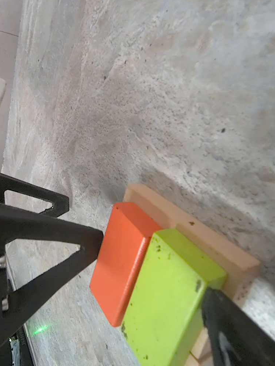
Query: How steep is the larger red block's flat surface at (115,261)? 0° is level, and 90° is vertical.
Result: 2°
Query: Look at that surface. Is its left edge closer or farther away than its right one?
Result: Farther away
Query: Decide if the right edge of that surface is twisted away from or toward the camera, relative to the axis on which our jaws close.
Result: Toward
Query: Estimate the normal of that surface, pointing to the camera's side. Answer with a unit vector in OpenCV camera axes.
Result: (-0.75, 0.00, -0.67)
